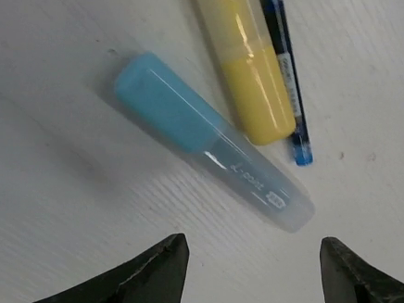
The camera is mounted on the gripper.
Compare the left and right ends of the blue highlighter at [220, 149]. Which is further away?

the right end

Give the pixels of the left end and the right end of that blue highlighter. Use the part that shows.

[126, 66] and [305, 224]

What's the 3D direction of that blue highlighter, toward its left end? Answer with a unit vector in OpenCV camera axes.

(-0.71, -0.60, -0.38)

